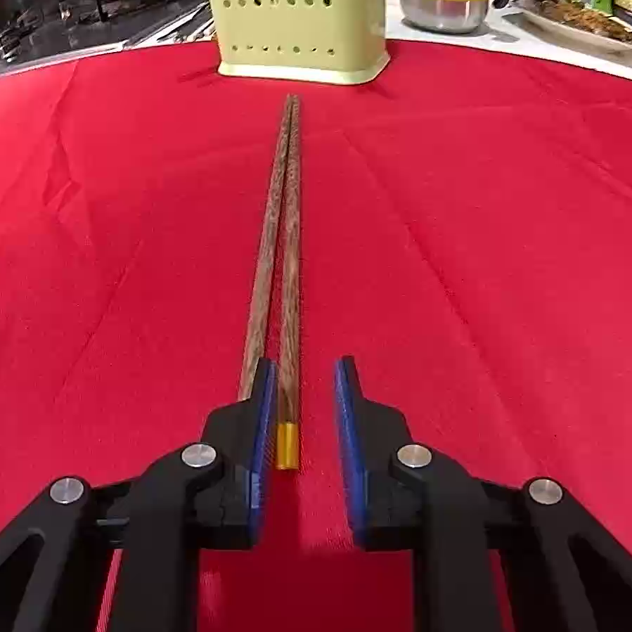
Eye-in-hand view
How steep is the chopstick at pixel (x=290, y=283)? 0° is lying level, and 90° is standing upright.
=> 0 degrees
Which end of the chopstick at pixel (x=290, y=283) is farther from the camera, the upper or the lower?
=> upper
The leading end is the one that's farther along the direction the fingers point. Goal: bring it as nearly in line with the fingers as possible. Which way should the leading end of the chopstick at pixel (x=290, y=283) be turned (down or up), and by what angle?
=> turn it down by 32 degrees
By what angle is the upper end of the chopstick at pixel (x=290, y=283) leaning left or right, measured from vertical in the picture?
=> right by 1 degree
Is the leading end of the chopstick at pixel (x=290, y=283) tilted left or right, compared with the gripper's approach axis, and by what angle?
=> 0 degrees
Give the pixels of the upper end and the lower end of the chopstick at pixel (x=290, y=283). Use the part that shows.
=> (x=294, y=96) and (x=288, y=469)
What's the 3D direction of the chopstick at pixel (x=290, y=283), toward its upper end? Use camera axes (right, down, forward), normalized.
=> x=-0.02, y=-0.80, z=0.60
